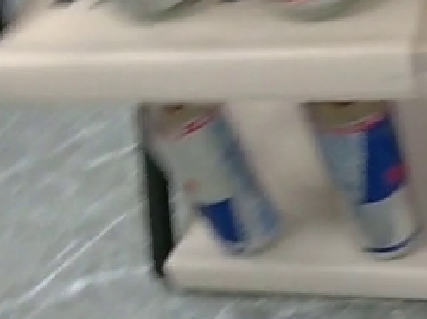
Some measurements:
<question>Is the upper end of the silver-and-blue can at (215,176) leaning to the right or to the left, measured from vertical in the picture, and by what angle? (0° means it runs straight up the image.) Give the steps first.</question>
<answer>Ends: upper (166,98); lower (262,250)
Result: 32° left</answer>
